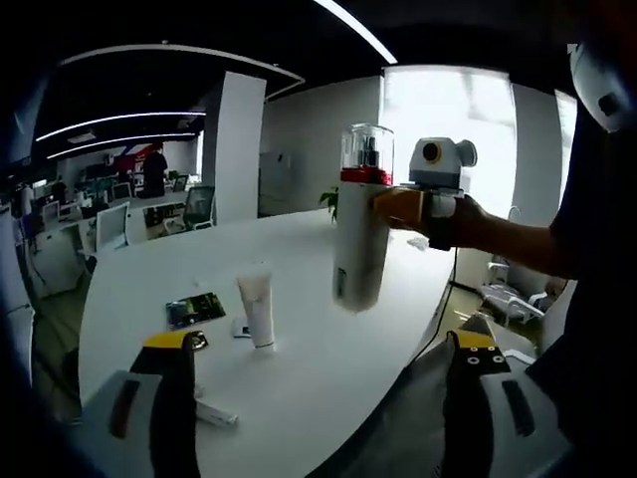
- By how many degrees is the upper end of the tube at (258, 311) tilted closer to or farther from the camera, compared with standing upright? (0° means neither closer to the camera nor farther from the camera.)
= 3 degrees farther
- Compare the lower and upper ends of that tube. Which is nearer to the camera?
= Upper
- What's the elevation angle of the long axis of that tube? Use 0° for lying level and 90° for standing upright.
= 86 degrees
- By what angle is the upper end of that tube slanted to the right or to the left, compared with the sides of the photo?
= 10 degrees left
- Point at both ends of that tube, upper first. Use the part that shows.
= (252, 275) and (265, 347)
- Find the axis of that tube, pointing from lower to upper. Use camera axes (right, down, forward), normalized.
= [0.01, -0.95, -0.30]
